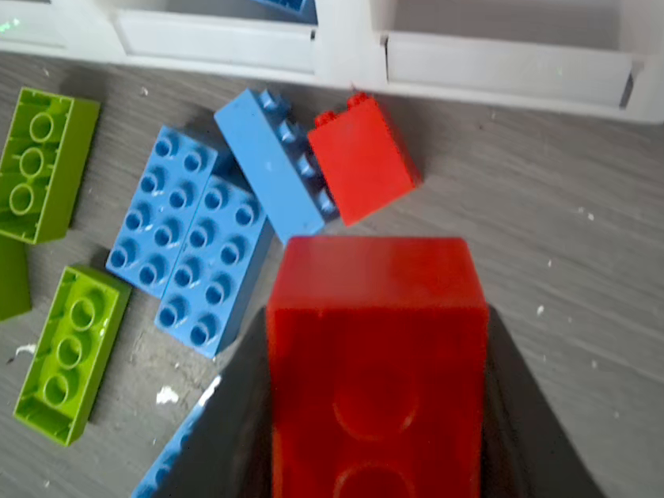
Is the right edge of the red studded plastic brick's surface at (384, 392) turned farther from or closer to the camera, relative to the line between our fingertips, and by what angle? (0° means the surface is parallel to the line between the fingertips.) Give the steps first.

Normal (right, down, forward): (-0.07, 0.47, -0.88)
Line between the fingertips: (1.00, 0.01, -0.07)
Result: 0 deg.

